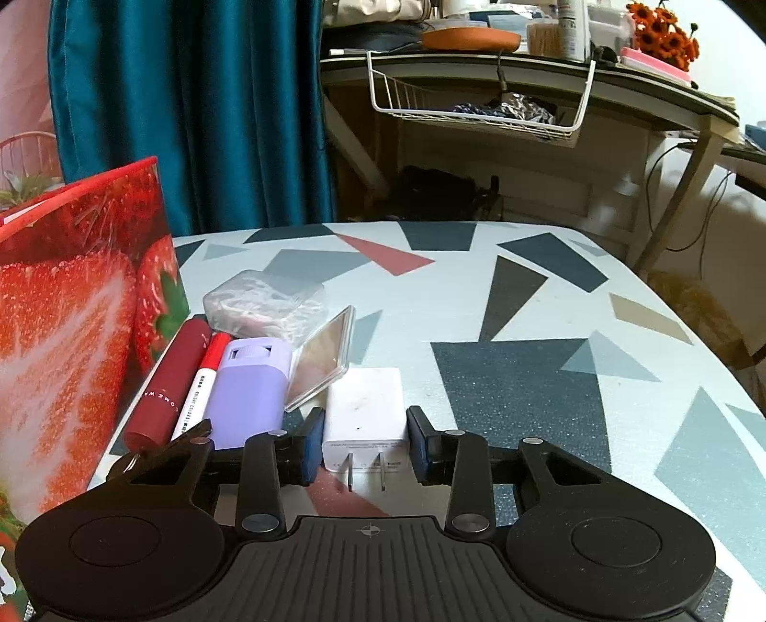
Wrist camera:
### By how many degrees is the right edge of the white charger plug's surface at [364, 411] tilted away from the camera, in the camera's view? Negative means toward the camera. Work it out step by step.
Normal (right, down, forward): (-0.02, -0.87, -0.49)
Result: -4

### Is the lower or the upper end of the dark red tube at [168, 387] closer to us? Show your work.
Ends: upper [202, 319]; lower [139, 455]
Axis, lower to upper (right, down, forward): (-0.13, -0.49, 0.86)
Result: Lower.

